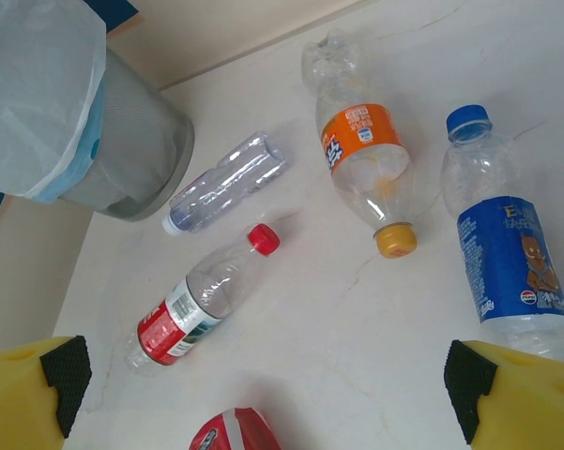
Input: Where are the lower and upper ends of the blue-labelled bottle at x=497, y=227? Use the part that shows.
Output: x=536, y=360 and x=462, y=107
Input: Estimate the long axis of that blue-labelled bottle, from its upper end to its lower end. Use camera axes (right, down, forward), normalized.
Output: [-0.03, 0.87, -0.49]
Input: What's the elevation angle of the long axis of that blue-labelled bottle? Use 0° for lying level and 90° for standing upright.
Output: 5 degrees
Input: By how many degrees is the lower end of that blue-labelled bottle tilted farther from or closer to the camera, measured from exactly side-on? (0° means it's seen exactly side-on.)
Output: Closer by 28 degrees
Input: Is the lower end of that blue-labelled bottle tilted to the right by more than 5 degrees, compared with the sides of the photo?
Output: Yes
